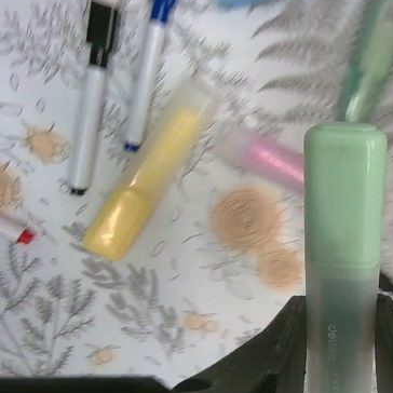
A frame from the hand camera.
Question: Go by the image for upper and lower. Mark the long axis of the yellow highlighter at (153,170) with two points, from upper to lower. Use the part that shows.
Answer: (206,88) and (98,254)

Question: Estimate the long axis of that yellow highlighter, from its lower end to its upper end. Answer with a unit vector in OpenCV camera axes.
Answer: [0.53, -0.84, -0.06]

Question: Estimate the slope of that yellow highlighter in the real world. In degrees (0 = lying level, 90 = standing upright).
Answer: 5 deg

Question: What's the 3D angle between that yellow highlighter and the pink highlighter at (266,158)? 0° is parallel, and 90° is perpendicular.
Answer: 80 deg

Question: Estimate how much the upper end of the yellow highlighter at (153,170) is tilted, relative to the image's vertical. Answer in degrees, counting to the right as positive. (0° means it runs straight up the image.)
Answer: 33

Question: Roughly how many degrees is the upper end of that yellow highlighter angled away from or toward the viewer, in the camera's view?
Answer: 4 deg toward

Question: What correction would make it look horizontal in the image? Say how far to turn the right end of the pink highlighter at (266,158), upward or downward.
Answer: Turn it 25 deg up

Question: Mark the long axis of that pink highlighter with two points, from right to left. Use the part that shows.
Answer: (310,179) and (220,136)

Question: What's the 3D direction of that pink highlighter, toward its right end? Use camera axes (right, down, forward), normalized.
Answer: [0.92, 0.39, 0.00]

